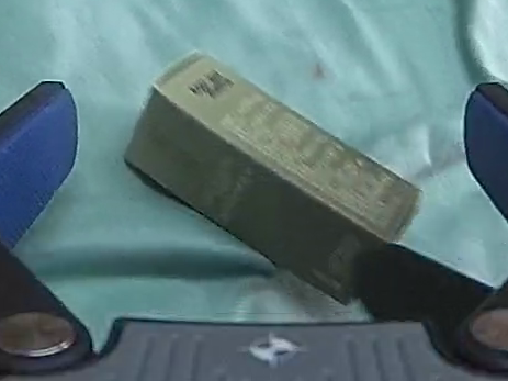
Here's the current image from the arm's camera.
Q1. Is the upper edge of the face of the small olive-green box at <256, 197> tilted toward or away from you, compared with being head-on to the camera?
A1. Toward me

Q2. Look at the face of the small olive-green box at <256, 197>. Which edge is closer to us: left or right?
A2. The right edge

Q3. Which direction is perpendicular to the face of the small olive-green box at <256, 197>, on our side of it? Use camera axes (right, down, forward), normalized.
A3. (-0.47, 0.62, -0.63)

